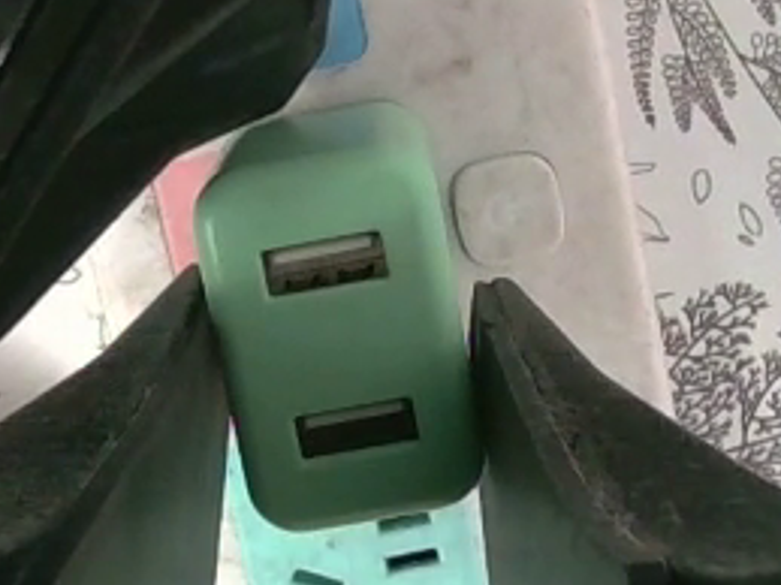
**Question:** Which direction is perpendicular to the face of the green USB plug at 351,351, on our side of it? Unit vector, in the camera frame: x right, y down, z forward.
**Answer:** (0.05, 0.25, -0.97)

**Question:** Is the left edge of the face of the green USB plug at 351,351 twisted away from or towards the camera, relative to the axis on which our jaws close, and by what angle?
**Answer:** towards the camera by 2°

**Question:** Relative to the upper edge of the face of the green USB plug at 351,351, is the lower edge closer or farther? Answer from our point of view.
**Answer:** farther

